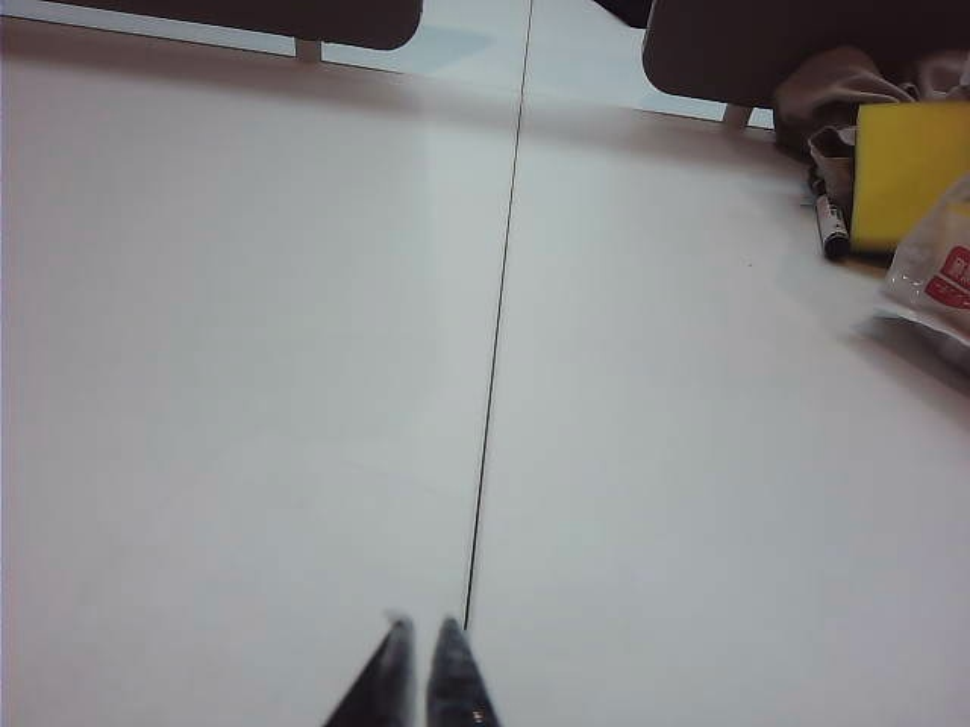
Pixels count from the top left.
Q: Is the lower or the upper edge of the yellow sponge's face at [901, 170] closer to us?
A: lower
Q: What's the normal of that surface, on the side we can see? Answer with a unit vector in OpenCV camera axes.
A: (-0.37, -0.24, -0.90)
